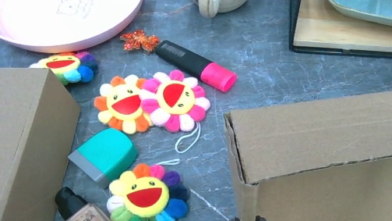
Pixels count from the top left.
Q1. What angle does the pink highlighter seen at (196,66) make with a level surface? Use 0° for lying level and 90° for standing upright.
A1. 3 deg

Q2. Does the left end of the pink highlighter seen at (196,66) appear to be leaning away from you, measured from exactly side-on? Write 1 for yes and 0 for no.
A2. 1

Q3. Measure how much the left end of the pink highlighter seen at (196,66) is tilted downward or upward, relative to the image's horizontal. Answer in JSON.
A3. {"direction": "up", "degrees": 27}

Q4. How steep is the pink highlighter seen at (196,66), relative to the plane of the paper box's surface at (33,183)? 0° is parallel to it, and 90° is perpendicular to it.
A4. 54 deg

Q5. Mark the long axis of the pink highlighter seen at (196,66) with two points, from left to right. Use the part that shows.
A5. (156,45) and (234,85)

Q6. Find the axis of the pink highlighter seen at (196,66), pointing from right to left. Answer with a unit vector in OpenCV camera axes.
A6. (-0.76, -0.41, 0.51)

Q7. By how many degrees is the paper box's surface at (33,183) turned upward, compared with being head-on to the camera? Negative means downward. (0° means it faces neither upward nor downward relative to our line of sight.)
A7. 2

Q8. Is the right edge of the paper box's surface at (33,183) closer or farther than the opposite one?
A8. Farther

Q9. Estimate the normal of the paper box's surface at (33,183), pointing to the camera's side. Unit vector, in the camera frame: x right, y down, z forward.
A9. (0.99, -0.03, -0.14)

